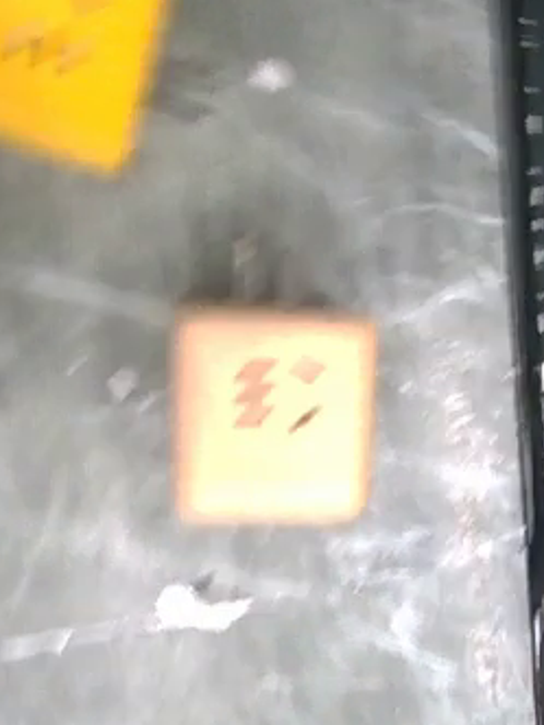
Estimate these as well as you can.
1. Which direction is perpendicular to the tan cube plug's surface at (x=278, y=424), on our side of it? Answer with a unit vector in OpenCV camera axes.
(0.15, 0.13, -0.98)
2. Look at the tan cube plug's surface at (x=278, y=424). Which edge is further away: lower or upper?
lower
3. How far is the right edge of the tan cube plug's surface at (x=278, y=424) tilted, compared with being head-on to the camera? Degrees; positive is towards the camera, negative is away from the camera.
-9
